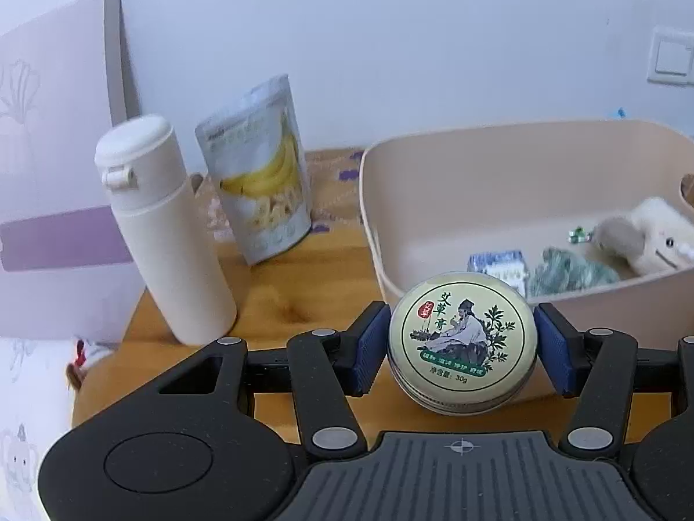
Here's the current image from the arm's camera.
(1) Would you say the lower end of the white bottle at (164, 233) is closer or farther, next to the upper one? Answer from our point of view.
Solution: farther
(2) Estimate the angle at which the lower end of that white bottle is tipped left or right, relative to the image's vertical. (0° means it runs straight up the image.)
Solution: right by 22 deg
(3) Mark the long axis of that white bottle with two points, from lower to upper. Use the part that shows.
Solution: (214, 340) and (127, 120)
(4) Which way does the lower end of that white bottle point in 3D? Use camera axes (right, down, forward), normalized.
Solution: x=0.12, y=0.75, z=0.65
